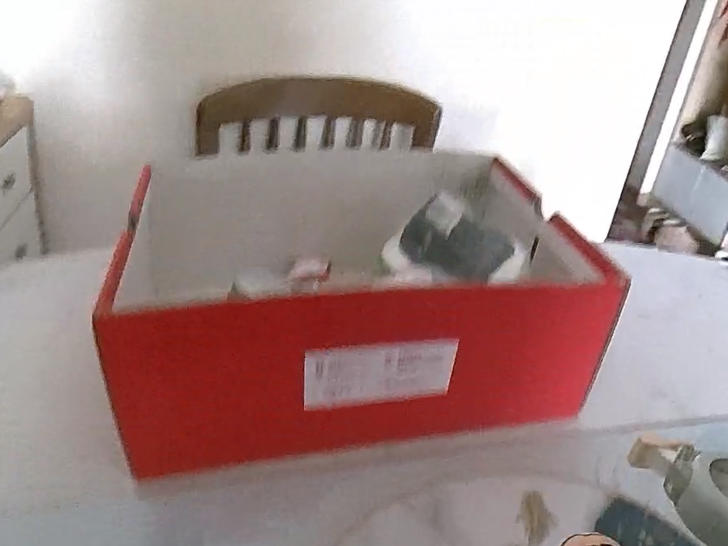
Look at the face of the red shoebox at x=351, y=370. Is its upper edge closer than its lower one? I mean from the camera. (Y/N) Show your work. Normal (right, down, forward): x=0.19, y=0.53, z=-0.83
Result: Y
